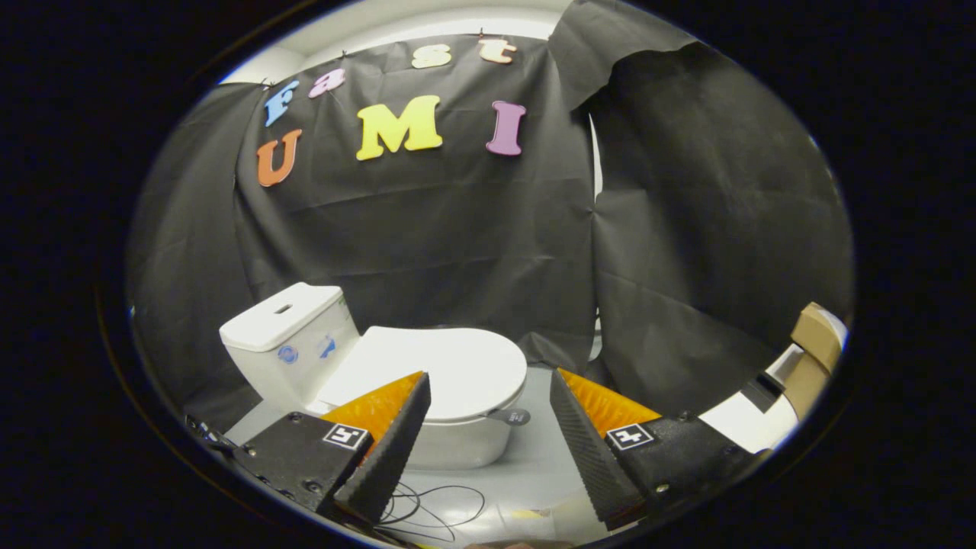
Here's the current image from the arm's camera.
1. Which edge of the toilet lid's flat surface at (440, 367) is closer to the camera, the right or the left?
the right edge
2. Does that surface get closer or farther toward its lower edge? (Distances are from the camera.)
closer
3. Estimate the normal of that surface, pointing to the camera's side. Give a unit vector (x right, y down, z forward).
[-0.07, -0.95, -0.32]
